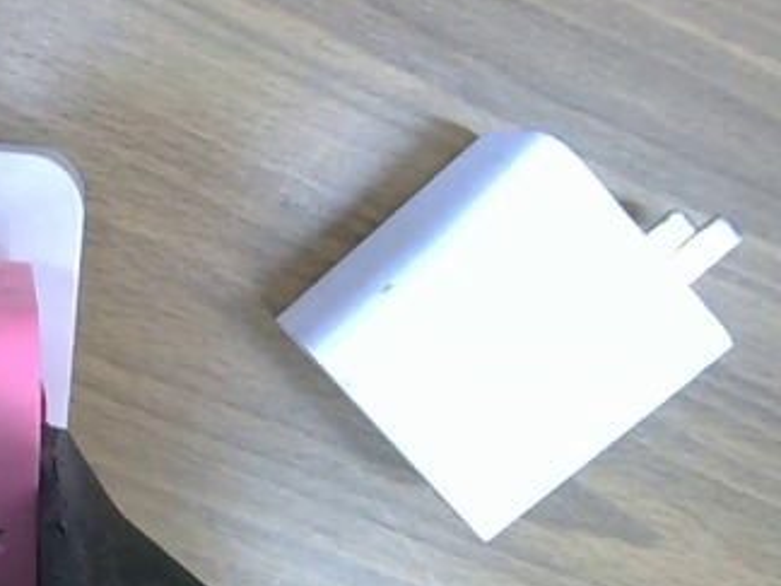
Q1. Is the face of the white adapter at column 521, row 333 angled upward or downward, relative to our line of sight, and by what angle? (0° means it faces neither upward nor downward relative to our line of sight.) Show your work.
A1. Normal (right, down, forward): x=0.31, y=0.17, z=-0.93
Result: 13° down

